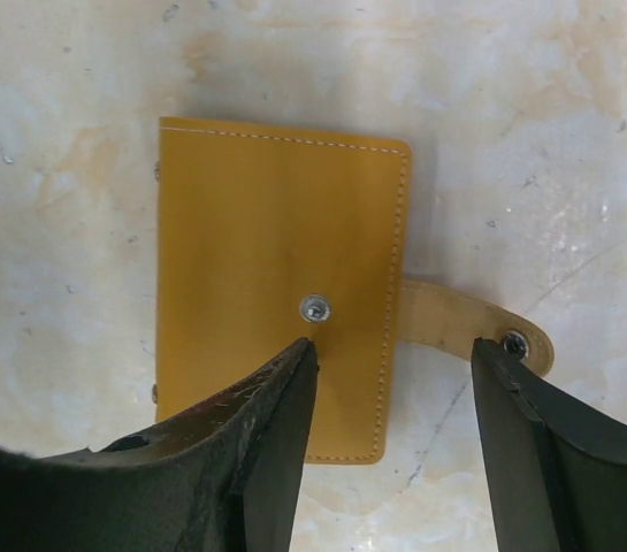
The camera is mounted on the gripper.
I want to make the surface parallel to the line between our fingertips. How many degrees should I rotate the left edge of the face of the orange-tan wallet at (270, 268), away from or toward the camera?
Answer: turn it away from the camera by 3 degrees
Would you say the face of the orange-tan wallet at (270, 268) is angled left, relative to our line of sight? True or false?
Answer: true
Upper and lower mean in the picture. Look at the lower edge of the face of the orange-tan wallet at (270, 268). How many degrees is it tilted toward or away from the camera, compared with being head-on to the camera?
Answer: away from the camera by 11 degrees
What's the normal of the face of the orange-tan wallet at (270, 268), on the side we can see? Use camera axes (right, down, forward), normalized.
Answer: x=-0.13, y=0.20, z=-0.97
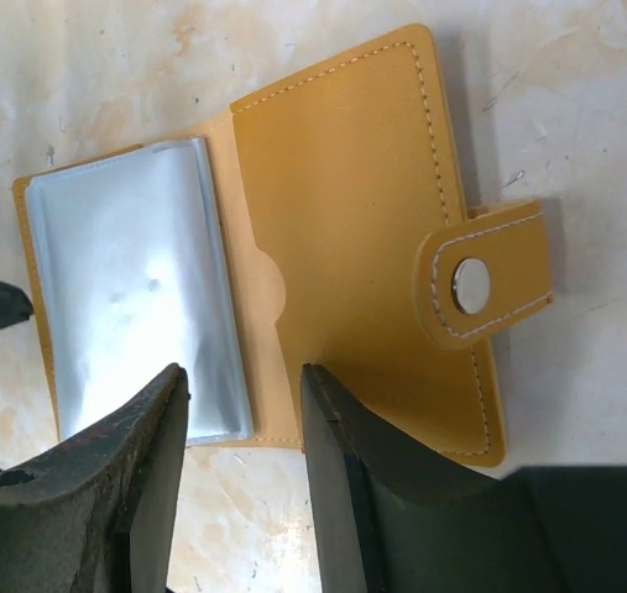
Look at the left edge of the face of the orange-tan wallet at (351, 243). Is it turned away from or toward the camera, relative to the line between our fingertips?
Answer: away from the camera
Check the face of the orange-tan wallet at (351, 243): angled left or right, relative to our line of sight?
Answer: left
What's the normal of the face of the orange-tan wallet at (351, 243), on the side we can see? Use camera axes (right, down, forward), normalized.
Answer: x=-0.55, y=0.19, z=-0.81
